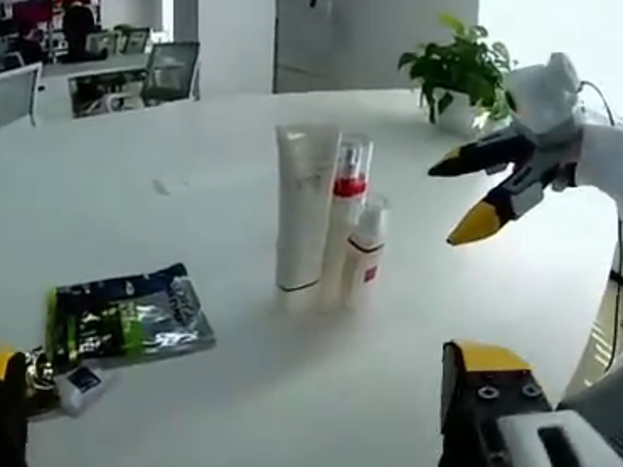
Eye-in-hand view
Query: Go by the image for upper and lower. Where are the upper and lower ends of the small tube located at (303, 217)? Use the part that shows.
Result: (309, 124) and (294, 309)
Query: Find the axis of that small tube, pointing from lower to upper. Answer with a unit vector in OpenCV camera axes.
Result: [0.08, -0.84, -0.53]
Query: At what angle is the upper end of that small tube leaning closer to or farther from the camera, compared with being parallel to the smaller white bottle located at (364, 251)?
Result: 5° closer.
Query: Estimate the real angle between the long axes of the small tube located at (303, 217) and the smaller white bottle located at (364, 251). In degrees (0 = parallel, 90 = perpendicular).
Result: 7°.
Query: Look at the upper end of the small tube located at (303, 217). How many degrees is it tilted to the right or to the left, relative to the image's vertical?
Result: 4° right.
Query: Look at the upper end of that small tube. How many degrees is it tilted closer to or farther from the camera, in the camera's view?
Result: 32° closer.
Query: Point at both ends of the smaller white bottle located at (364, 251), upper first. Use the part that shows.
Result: (378, 195) and (349, 306)
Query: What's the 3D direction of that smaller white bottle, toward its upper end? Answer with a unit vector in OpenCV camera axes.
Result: [0.15, -0.88, -0.45]
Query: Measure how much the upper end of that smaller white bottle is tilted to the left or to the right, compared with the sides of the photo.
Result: 15° right.
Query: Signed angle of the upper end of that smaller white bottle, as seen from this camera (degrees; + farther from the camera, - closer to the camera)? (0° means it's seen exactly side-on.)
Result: -28
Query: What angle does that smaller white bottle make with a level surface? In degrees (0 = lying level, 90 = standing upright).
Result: 83°.
